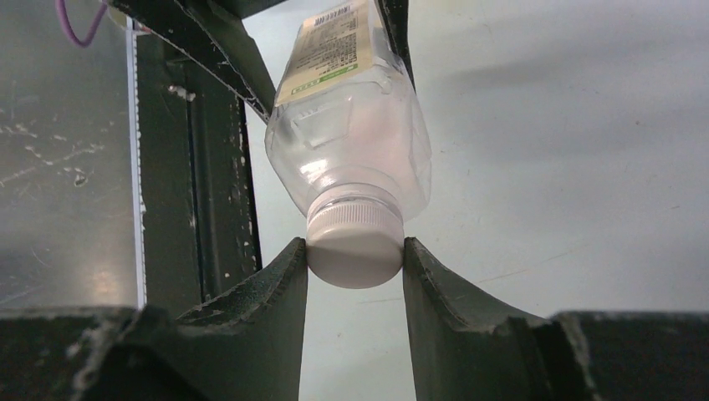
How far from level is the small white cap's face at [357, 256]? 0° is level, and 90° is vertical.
40°
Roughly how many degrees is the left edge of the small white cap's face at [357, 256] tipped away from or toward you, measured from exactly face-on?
toward me by 2°
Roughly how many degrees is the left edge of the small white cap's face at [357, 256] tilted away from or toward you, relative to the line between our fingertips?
toward me by 2°
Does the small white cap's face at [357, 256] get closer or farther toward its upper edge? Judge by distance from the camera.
closer
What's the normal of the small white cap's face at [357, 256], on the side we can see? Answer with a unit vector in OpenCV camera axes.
(0.03, 0.48, -0.88)
